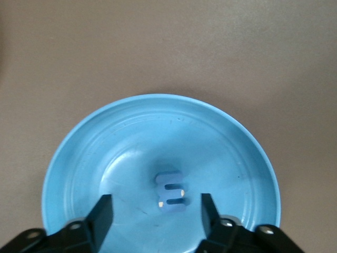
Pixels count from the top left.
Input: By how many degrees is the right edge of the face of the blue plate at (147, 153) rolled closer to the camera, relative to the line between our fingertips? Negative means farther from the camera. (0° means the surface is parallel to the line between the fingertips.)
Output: 2
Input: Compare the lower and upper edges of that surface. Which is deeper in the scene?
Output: Lower.
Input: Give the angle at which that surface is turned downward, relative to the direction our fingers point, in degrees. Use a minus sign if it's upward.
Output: 1
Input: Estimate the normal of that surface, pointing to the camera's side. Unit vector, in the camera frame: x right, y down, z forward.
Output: x=-0.03, y=0.13, z=-0.99
